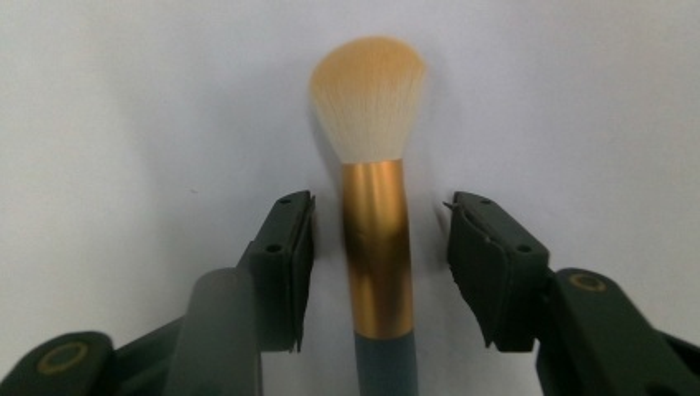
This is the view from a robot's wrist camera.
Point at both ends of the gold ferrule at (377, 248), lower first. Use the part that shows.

(384, 339) and (370, 163)

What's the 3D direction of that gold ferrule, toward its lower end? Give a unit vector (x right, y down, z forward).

(0.09, 0.98, 0.16)

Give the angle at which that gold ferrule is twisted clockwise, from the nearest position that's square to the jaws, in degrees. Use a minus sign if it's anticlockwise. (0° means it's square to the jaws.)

-5

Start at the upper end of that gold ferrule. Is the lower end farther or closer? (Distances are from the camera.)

farther

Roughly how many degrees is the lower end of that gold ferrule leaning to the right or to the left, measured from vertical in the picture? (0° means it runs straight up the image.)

to the right by 4°

